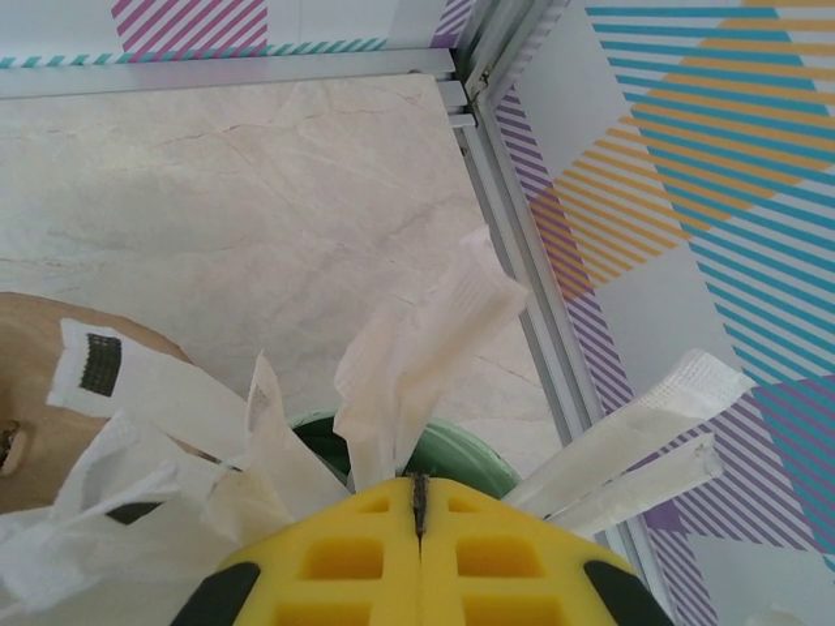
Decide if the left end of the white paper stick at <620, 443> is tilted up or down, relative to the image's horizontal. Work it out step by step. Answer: Ends: left <514, 517>; right <734, 363>
Result: down
